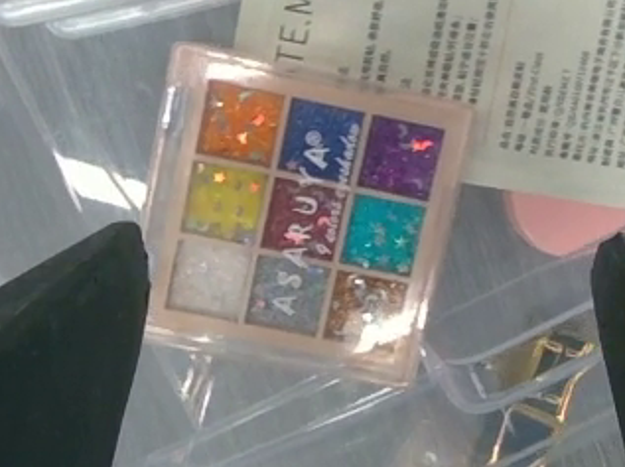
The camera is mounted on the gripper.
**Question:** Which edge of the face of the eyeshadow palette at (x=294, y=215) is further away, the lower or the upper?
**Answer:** lower

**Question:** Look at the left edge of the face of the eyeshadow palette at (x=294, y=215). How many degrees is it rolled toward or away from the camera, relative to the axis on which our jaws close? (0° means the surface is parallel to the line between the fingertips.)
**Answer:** toward by 3 degrees

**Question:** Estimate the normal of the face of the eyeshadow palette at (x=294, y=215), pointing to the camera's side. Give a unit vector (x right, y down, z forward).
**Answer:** (-0.02, 0.25, -0.97)

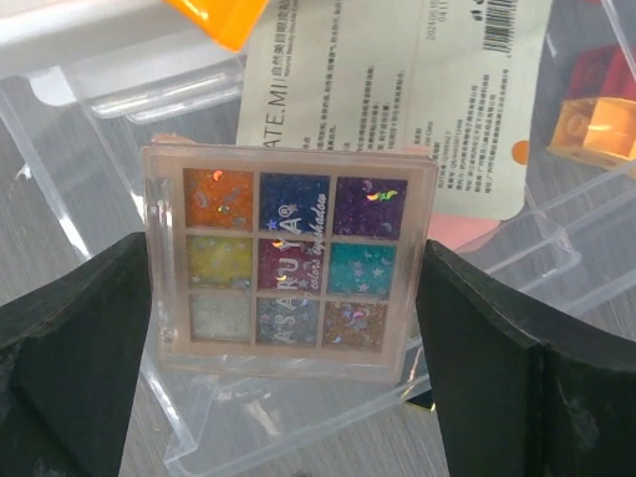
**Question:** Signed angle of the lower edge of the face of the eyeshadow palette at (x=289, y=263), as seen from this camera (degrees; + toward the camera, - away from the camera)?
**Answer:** -34

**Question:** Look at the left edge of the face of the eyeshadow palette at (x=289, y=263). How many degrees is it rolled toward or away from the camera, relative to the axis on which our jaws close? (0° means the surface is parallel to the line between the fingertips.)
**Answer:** away by 1 degree

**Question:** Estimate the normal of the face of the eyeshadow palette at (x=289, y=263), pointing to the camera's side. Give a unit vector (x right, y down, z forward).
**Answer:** (0.02, 0.52, -0.85)

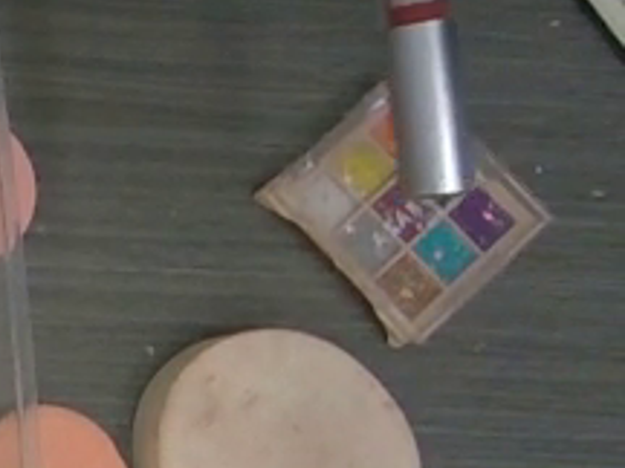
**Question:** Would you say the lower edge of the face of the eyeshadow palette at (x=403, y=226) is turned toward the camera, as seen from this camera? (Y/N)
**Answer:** Y

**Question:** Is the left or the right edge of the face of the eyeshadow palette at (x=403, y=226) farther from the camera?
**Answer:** right

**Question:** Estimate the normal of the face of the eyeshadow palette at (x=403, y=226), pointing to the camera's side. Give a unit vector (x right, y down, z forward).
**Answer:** (0.61, -0.23, -0.76)

